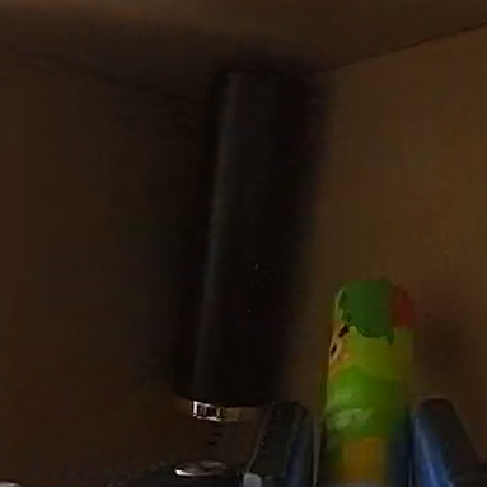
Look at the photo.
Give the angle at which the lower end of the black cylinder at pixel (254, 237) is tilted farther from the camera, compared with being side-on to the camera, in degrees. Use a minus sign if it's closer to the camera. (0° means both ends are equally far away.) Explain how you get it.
Ends: lower (229, 409); upper (281, 65)
Axis, upper to lower (right, down, forward): (-0.15, 0.99, -0.01)
Result: -1
